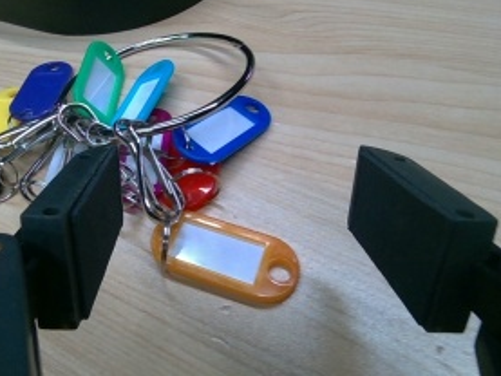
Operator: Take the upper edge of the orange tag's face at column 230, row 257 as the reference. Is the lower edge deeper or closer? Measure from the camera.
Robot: closer
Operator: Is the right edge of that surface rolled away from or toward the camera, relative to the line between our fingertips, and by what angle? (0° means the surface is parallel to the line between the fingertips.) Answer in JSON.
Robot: {"direction": "toward", "degrees": 3}
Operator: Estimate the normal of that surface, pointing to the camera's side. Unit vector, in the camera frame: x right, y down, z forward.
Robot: x=0.04, y=-0.55, z=-0.83
